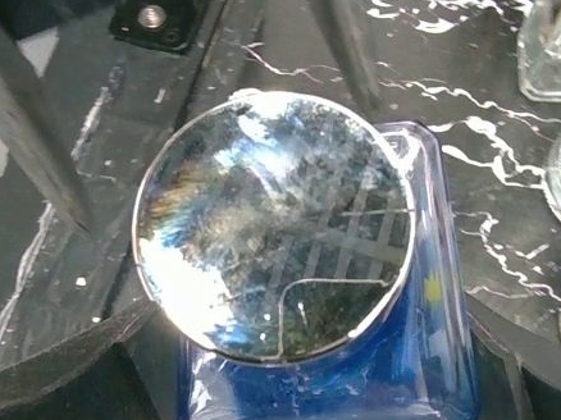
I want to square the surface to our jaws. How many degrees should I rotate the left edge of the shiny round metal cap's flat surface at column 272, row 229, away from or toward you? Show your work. Normal (right, down, forward): [-0.10, -0.41, -0.91]
Line between the fingertips: [1.00, -0.01, -0.05]
Result: turn it toward me by 3 deg
